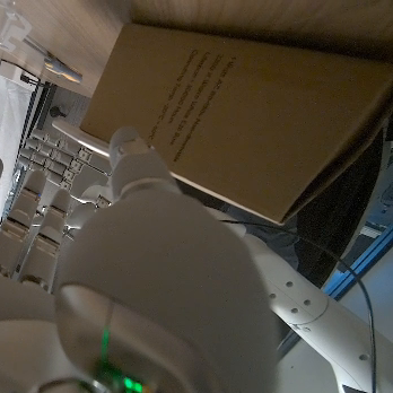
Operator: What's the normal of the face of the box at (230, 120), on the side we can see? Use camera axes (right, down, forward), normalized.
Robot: (-0.14, -0.02, -0.99)
